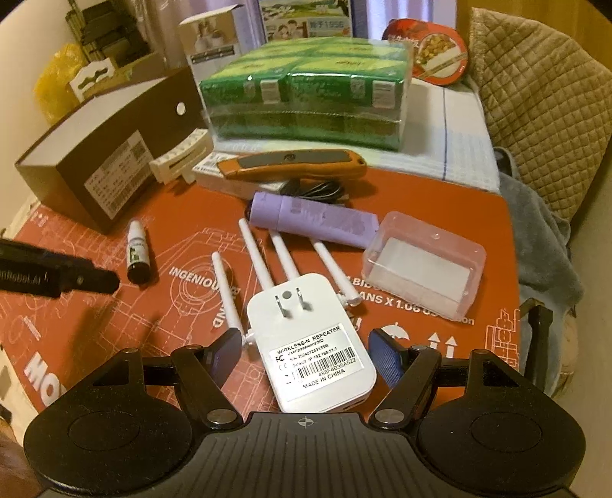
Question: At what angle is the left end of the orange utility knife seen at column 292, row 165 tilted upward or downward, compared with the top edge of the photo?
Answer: 2 degrees downward

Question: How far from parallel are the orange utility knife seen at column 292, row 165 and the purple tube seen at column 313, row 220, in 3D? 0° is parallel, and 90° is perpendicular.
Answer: 18 degrees

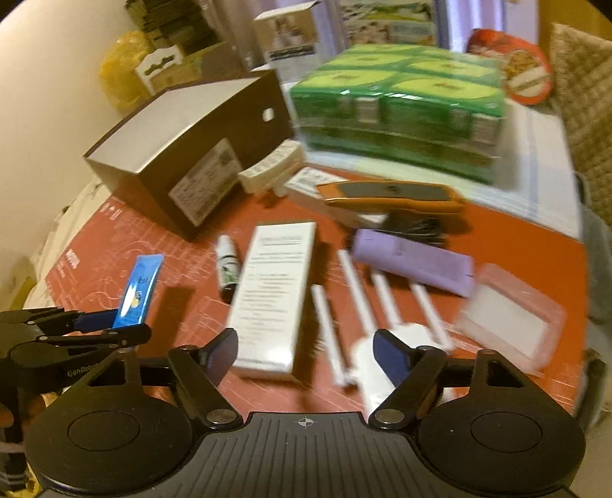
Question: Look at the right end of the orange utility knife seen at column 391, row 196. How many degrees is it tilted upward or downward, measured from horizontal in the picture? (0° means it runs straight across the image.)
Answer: 3 degrees downward

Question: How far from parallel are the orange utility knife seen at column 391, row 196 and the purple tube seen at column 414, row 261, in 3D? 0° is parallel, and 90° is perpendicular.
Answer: 20 degrees

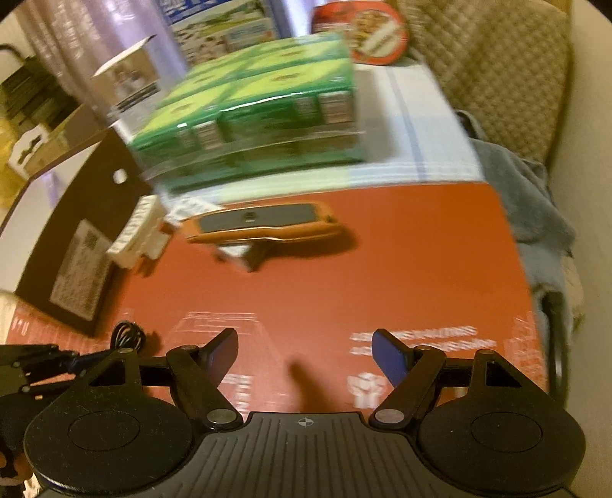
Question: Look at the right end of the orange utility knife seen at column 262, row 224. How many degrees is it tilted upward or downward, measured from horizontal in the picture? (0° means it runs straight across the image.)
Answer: 4 degrees upward

